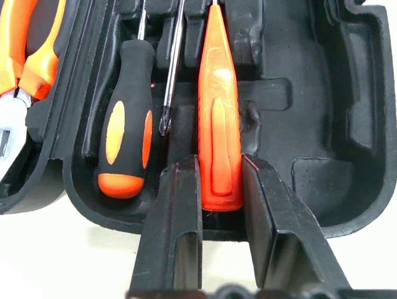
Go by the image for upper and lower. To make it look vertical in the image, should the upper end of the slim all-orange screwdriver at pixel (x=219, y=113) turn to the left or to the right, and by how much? turn it 3° right
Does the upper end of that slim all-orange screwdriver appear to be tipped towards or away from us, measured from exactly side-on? away
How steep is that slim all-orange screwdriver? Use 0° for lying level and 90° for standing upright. 13°
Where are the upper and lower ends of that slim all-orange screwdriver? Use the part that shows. (x=214, y=4) and (x=223, y=211)
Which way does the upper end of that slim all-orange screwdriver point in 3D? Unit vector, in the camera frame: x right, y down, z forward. x=0.00, y=-0.92, z=0.40
